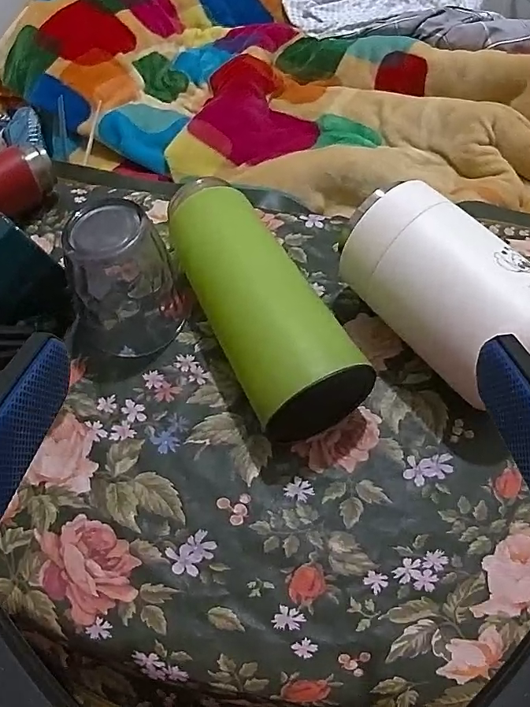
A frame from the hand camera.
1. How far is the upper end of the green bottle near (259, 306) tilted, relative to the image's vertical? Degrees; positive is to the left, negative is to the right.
30
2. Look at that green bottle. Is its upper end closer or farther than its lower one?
farther
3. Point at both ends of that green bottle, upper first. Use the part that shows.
(189, 183) and (332, 426)
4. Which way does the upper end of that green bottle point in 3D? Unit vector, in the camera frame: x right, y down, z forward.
[-0.42, -0.77, 0.49]
